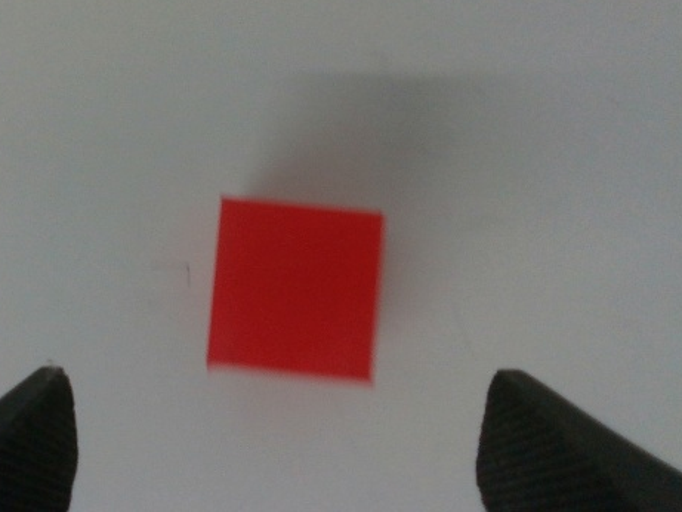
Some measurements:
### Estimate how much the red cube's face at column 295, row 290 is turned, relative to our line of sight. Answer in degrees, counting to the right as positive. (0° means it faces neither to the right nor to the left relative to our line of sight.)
2

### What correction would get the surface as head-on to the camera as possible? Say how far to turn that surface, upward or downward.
Turn it down by 1 degree

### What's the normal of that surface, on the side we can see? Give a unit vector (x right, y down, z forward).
x=0.11, y=-0.07, z=-0.99

